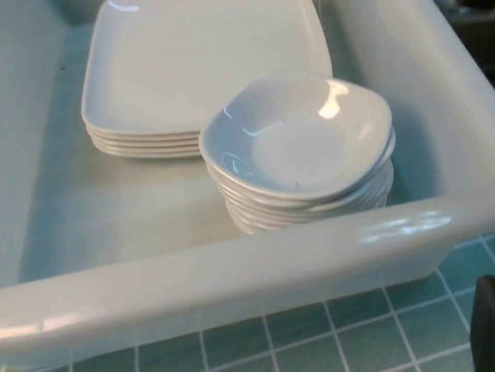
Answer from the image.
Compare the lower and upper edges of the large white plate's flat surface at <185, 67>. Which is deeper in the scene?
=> the upper edge
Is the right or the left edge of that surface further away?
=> the left edge
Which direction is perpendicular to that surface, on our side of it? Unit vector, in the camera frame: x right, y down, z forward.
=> x=-0.13, y=-0.58, z=-0.81
